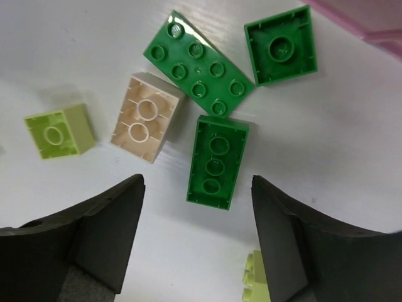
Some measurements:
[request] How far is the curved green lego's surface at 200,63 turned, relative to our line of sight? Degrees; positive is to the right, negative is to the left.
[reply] -10
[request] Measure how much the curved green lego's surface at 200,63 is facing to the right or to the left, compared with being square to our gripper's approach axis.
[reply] 9 degrees to the left.
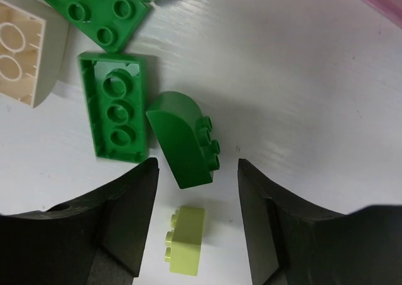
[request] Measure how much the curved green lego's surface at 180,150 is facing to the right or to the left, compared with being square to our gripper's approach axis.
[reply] 7 degrees to the left.
